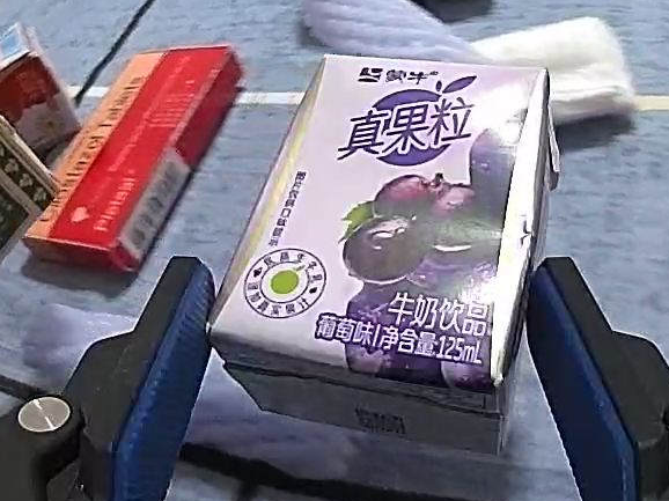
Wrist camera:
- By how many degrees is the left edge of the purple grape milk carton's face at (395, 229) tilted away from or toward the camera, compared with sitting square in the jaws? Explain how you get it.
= Normal (right, down, forward): x=-0.22, y=-0.54, z=-0.82
Line between the fingertips: x=1.00, y=0.01, z=-0.03
Result: 11 degrees away from the camera.
